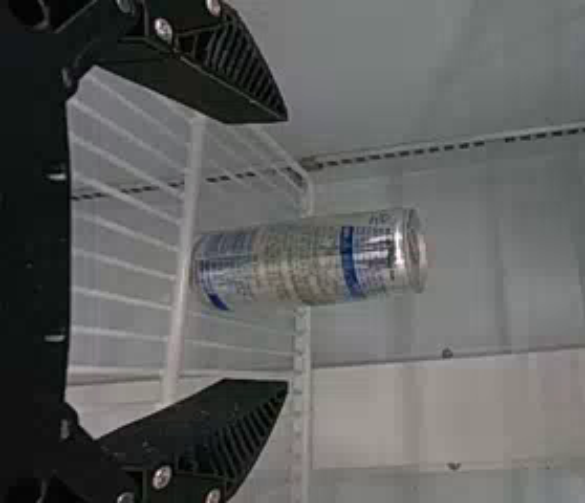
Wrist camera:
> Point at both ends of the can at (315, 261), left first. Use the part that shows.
(190, 276) and (425, 248)
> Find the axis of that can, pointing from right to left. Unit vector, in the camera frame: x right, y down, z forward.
[-0.90, 0.12, 0.43]
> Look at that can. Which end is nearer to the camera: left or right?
Right.
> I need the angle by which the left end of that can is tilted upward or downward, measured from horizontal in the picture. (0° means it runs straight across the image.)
Down by 7 deg.
